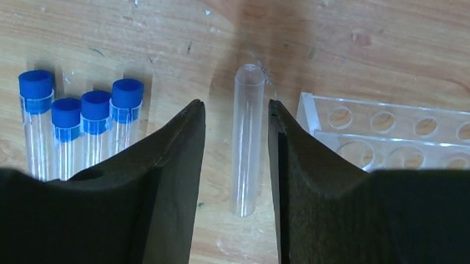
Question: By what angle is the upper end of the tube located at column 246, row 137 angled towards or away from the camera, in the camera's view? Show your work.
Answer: Ends: upper column 250, row 63; lower column 242, row 216
Axis, lower to upper (right, down, forward): (0.03, -0.83, -0.55)
Result: Towards by 36 deg.

